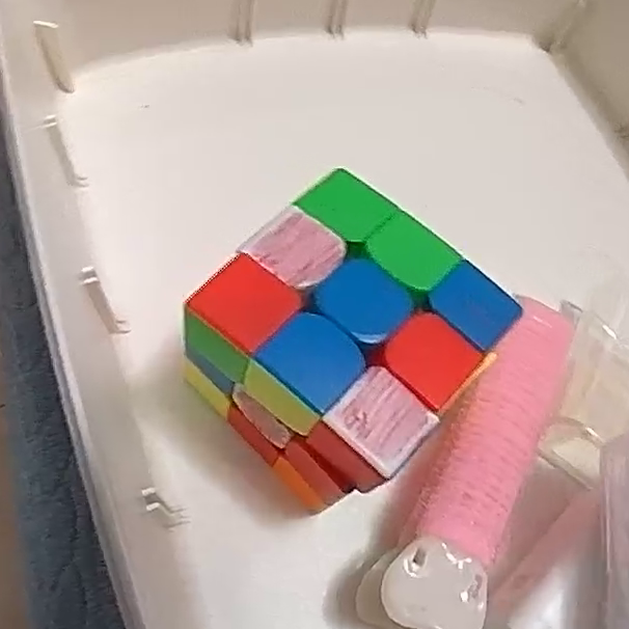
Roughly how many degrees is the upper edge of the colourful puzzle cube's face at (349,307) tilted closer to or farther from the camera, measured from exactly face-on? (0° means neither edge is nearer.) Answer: farther from the camera by 27 deg
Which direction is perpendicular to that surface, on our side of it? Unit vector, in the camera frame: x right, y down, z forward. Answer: [0.16, -0.44, -0.88]
